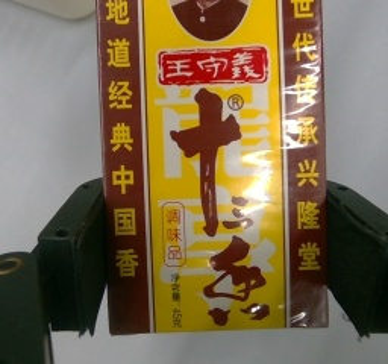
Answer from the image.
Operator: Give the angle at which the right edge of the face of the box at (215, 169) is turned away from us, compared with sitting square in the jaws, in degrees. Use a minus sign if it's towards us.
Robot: -1
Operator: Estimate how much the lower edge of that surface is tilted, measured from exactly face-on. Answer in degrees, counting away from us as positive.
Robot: 0
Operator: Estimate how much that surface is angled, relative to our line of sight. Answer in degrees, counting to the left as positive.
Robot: -6
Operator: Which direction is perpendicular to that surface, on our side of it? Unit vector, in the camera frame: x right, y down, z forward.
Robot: x=0.04, y=0.04, z=-1.00
